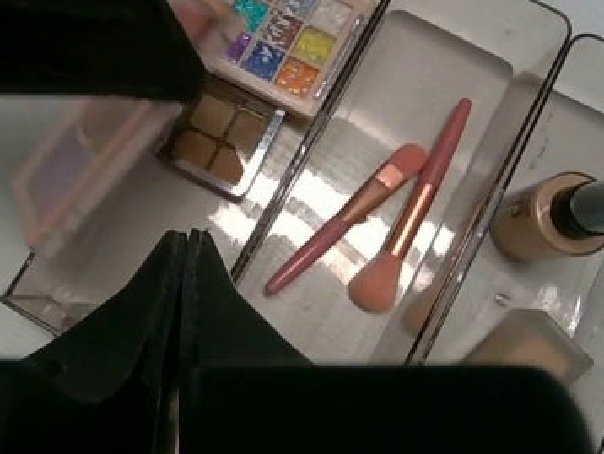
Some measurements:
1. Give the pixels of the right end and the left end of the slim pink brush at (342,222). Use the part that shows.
(421,147) and (265,294)
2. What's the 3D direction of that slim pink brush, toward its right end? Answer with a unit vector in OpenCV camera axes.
(0.72, -0.68, 0.12)
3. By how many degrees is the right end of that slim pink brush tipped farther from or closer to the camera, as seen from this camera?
10 degrees farther
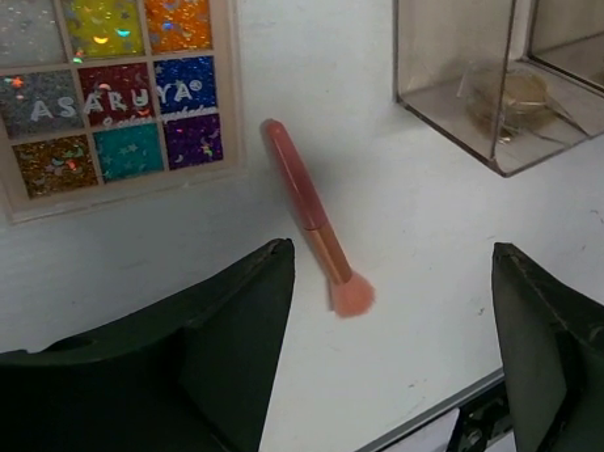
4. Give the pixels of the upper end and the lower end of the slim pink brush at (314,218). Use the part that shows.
(270,119) and (358,315)
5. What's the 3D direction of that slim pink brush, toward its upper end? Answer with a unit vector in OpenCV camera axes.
(-0.32, -0.68, -0.66)
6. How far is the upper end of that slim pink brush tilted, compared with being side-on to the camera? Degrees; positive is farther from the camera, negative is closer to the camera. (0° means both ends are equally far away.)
-43
